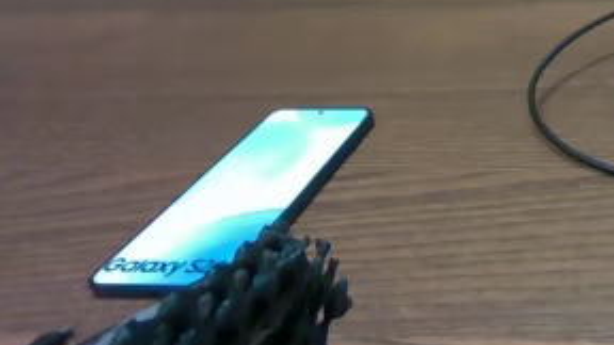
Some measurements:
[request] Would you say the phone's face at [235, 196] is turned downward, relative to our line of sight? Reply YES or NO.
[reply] NO
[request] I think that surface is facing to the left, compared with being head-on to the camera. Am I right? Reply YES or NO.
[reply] YES
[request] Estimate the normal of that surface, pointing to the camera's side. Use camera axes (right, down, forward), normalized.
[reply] [-0.30, -0.80, -0.51]
